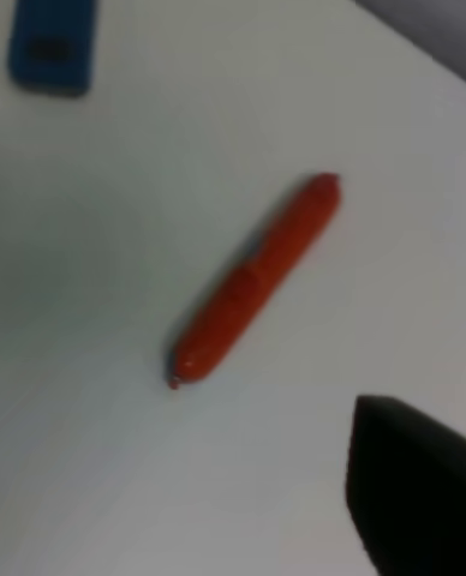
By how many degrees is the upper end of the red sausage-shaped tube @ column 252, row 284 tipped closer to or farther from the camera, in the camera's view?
26° farther from the camera.

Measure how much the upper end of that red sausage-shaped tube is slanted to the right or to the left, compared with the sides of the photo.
38° to the right.

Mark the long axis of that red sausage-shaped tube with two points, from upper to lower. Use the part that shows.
column 338, row 177 and column 171, row 387

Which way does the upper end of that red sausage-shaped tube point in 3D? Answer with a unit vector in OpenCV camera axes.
x=0.57, y=-0.72, z=0.40

